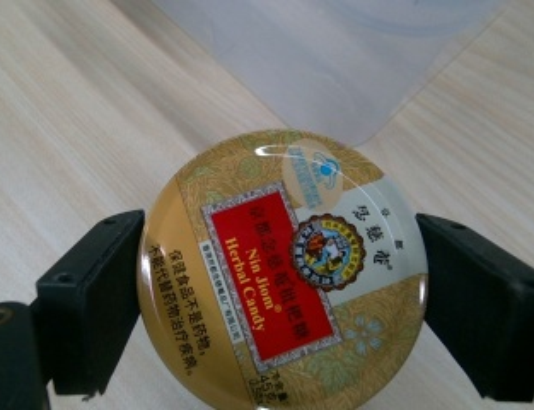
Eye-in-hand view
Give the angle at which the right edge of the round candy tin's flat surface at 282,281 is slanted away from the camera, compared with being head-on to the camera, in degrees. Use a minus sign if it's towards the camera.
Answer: 7
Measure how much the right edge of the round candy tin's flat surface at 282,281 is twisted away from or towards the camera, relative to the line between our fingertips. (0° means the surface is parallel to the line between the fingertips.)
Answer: 0 degrees
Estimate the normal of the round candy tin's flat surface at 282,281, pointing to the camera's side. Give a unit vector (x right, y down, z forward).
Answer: x=0.08, y=-0.20, z=-0.98
